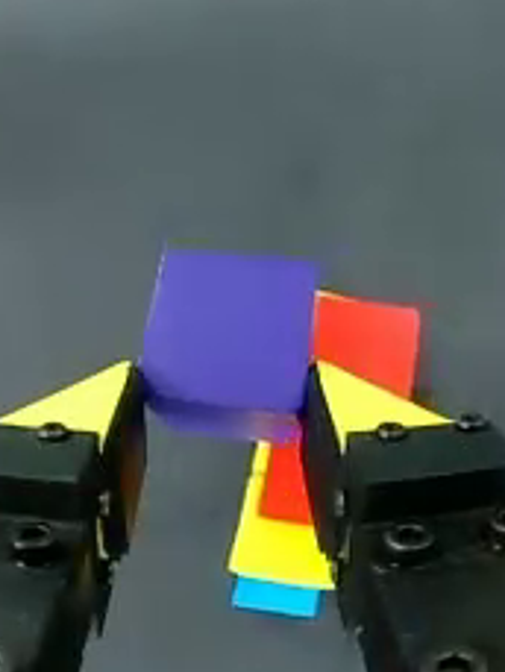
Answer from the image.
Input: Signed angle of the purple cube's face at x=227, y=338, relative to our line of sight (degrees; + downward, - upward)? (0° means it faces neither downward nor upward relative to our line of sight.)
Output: -17
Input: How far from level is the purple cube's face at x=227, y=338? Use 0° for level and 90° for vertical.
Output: 2°.
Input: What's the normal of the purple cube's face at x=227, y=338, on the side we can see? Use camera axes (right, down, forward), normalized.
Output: [-0.02, -0.30, -0.95]
